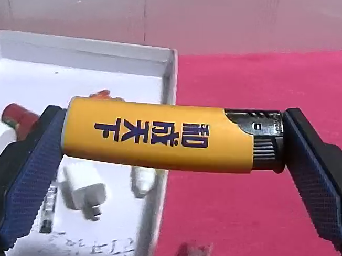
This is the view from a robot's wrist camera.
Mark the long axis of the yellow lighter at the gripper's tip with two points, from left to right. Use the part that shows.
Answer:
x=63, y=123 and x=285, y=144
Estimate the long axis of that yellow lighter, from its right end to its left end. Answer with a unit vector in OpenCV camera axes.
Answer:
x=-0.99, y=-0.10, z=0.04
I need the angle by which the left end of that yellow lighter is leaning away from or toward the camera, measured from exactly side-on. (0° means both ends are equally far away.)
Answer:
2° away.
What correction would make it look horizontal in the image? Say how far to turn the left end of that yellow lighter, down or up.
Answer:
Turn it 5° down.
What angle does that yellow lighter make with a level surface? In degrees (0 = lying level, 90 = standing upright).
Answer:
0°.
